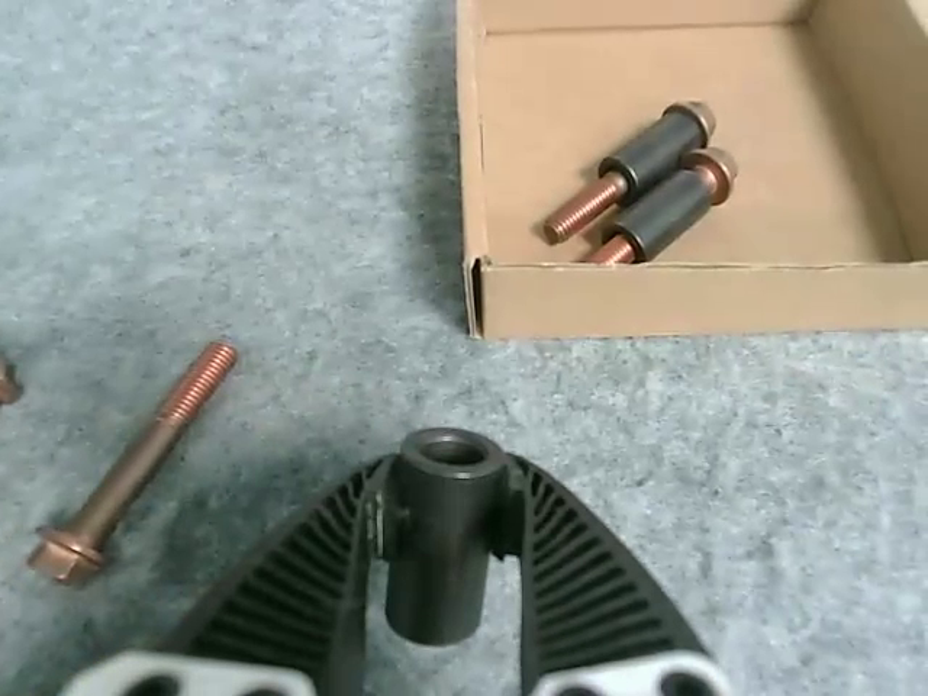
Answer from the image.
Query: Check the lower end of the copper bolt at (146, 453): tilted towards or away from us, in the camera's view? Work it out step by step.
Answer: Ends: lower (53, 578); upper (228, 344)
Axis, upper to lower (right, down, forward): (-0.38, 0.77, -0.51)
Result: towards
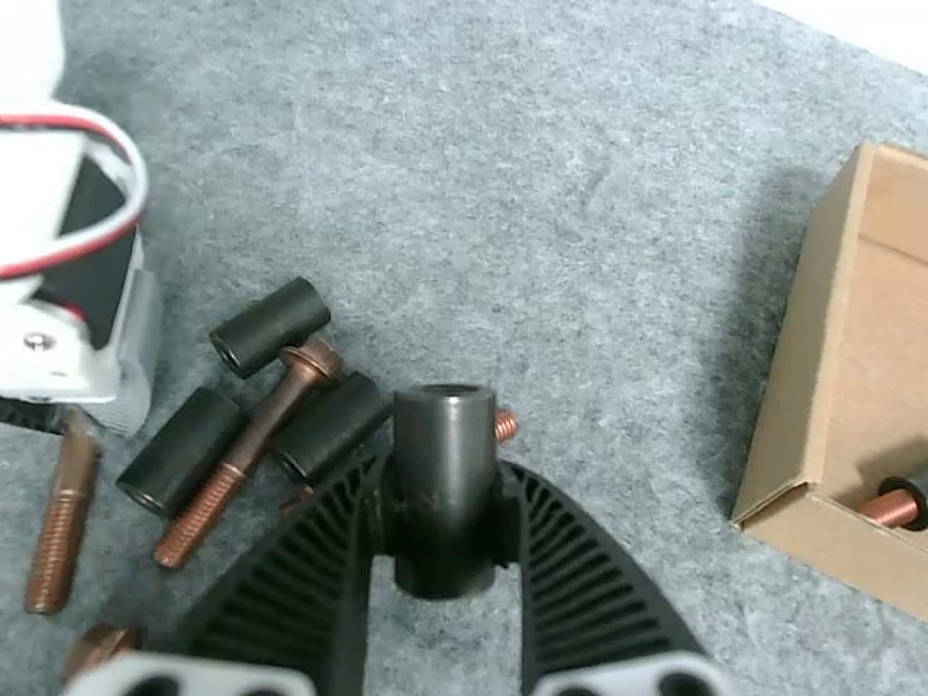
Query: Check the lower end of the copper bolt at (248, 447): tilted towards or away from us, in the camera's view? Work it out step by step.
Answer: Ends: lower (165, 567); upper (321, 340)
Axis, upper to lower (right, down, forward): (-0.44, 0.79, -0.42)
Result: towards
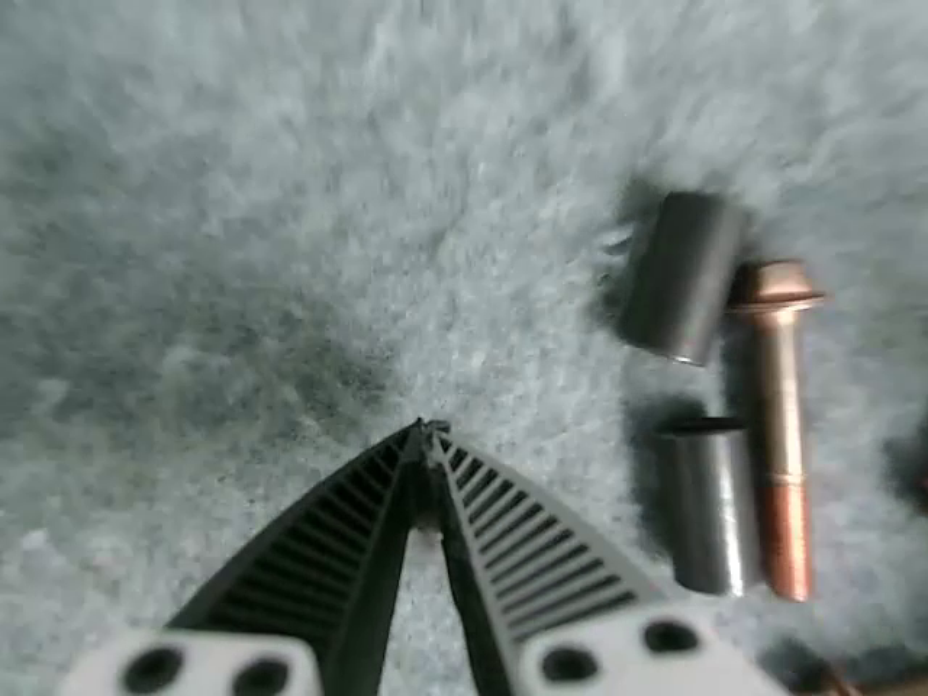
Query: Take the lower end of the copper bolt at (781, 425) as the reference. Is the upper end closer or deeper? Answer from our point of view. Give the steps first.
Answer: Ends: upper (774, 261); lower (790, 599)
Axis, lower to upper (right, down, forward): (-0.11, -0.99, -0.12)
Result: closer
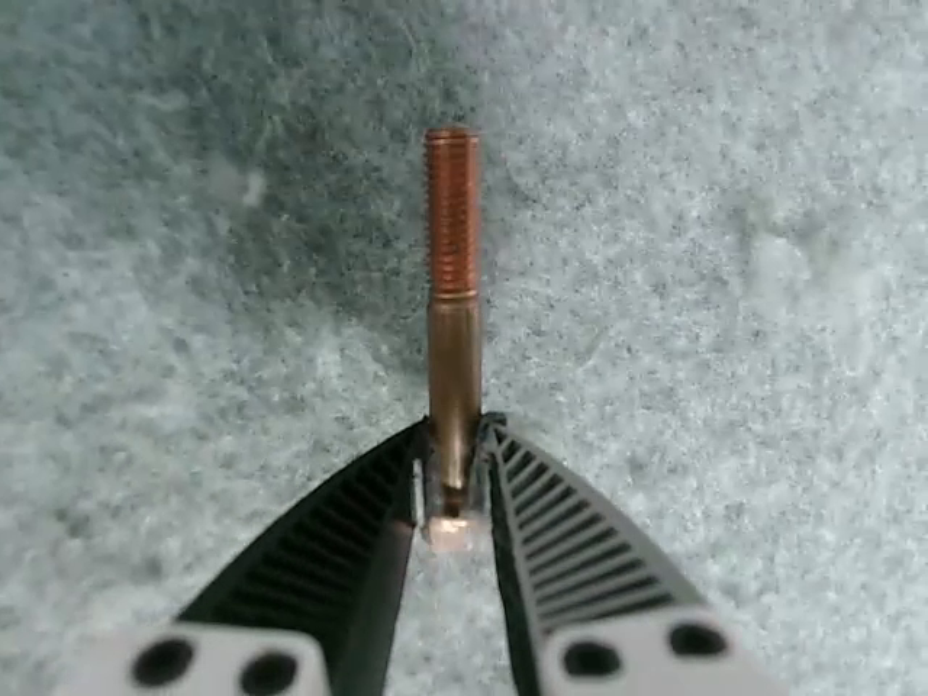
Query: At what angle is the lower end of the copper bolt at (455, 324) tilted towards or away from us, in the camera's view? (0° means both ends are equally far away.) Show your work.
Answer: Ends: lower (457, 515); upper (453, 128)
Axis, upper to lower (right, down, forward): (0.01, 0.98, 0.20)
Result: 10° away
